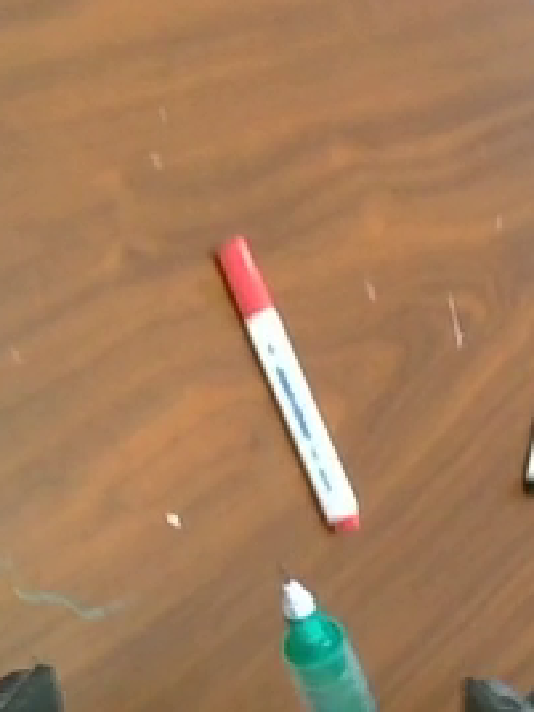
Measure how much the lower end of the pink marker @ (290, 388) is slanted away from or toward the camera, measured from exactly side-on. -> 0 deg
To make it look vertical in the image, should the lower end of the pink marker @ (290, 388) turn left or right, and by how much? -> turn it 22 deg left
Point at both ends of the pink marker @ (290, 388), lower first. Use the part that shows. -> (349, 532) and (228, 240)
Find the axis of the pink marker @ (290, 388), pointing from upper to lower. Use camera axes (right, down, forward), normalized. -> (0.38, 0.92, -0.03)
